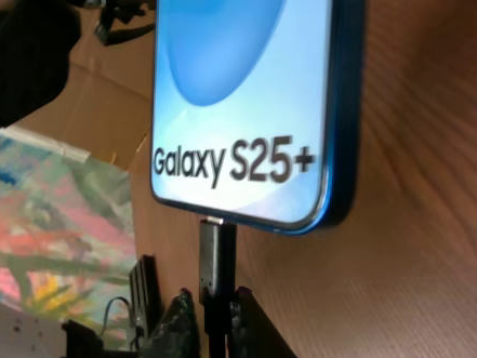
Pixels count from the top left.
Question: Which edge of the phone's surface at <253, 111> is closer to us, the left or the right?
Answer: Right

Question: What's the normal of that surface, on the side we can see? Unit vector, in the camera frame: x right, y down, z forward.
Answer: x=-0.69, y=-0.07, z=-0.72

